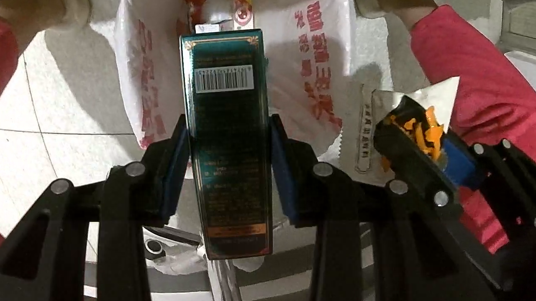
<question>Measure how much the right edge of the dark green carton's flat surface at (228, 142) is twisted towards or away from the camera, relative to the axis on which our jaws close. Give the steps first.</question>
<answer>Normal (right, down, forward): [0.17, 0.30, -0.94]
Line between the fingertips: [0.99, -0.03, 0.16]
Result: 0 degrees</answer>
